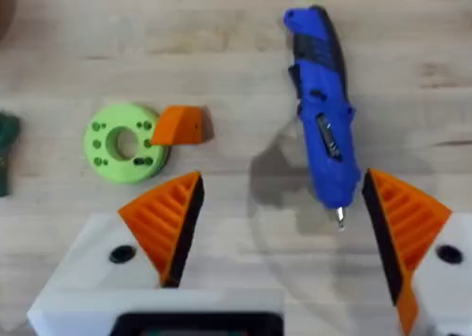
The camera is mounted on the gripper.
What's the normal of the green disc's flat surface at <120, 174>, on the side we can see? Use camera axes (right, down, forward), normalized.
[-0.22, 0.07, -0.97]
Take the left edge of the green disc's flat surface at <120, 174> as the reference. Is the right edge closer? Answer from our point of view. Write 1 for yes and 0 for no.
1
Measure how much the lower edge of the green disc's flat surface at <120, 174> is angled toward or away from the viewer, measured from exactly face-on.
6 degrees away from the viewer
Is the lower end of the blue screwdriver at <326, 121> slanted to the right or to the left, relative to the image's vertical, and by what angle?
8 degrees to the right
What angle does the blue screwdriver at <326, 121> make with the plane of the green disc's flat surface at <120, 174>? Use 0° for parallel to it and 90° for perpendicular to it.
3 degrees
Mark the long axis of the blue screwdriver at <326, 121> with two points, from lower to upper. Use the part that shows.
<340, 230> and <310, 4>
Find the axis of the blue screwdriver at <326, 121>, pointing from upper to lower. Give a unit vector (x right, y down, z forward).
[0.13, 0.99, 0.00]
